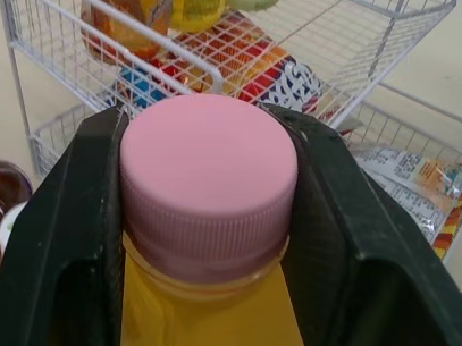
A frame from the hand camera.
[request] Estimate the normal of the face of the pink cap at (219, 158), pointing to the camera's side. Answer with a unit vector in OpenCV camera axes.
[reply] x=0.09, y=-0.68, z=-0.72
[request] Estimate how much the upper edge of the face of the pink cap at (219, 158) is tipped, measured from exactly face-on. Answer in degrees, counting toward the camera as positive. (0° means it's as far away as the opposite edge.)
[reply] -45
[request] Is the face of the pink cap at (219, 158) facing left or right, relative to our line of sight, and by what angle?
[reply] 6 degrees right.
